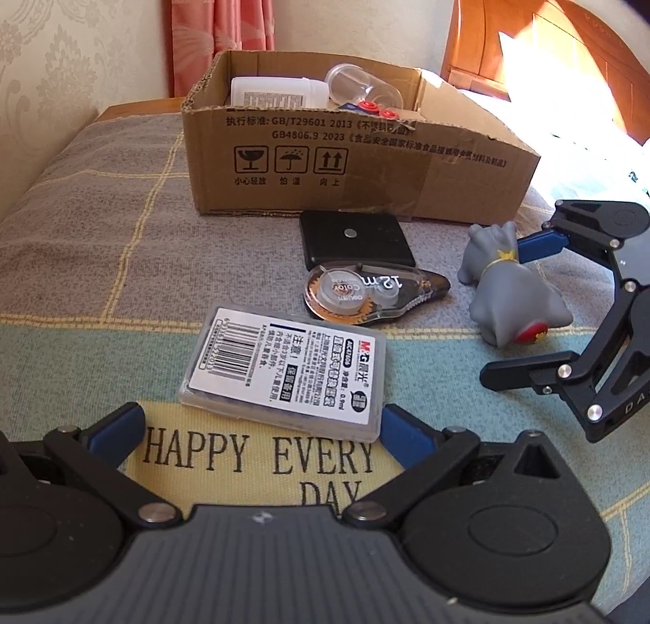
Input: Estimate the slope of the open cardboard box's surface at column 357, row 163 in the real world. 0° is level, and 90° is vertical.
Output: 89°.
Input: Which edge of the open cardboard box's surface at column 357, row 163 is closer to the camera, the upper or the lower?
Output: The upper edge.
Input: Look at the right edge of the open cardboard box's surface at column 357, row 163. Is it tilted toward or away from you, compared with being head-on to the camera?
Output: Away from me.
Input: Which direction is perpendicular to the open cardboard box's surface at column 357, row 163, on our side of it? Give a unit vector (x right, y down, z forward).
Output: (0.13, 0.79, -0.60)
